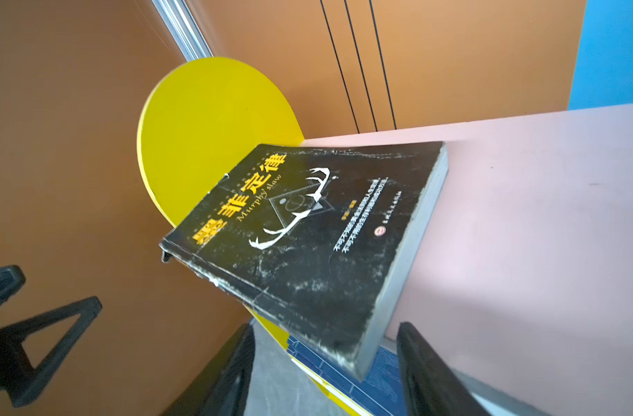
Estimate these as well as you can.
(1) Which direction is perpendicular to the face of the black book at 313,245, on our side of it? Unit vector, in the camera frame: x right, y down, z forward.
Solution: [-0.36, -0.74, -0.57]
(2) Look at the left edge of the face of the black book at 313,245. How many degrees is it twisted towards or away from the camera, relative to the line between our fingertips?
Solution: 20 deg away from the camera
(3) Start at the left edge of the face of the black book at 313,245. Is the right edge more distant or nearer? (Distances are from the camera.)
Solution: nearer
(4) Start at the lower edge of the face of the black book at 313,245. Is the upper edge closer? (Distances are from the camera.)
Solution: no
